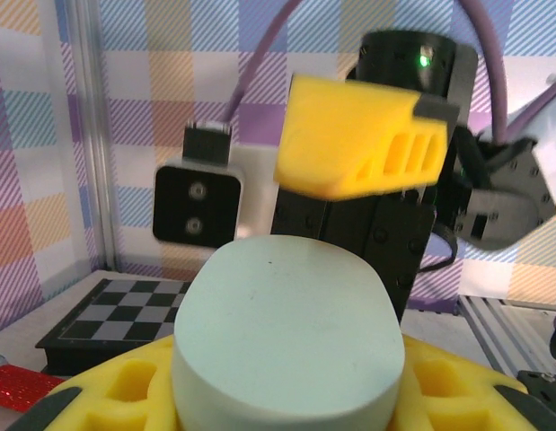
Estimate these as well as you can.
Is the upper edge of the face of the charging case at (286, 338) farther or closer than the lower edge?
Farther
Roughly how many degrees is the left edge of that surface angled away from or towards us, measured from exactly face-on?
Towards by 9°
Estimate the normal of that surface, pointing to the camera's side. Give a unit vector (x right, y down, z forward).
(0.11, -0.89, -0.44)
